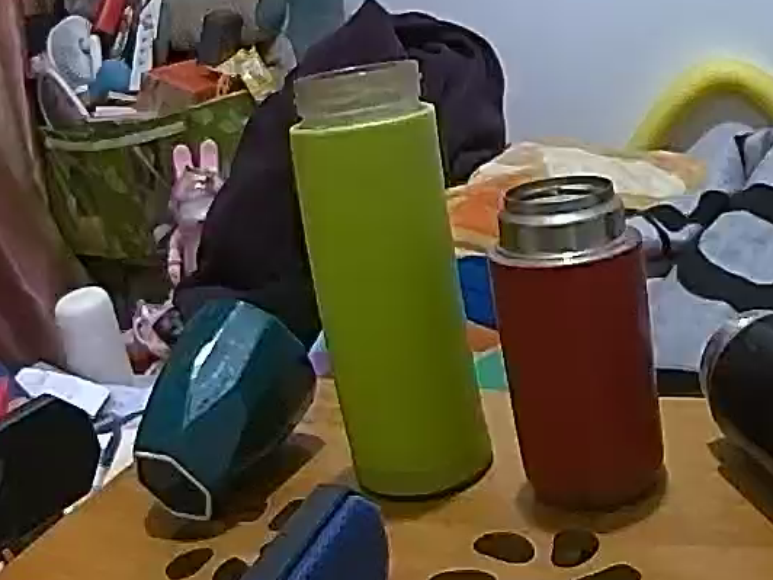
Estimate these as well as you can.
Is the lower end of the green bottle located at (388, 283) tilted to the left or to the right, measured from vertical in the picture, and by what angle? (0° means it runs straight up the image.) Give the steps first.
Ends: lower (435, 494); upper (355, 68)
Result: right by 11 degrees
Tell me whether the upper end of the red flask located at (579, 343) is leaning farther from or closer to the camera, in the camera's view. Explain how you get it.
Ends: upper (557, 177); lower (605, 508)
Axis, lower to upper (right, down, forward): [-0.18, -0.95, -0.26]
Result: closer
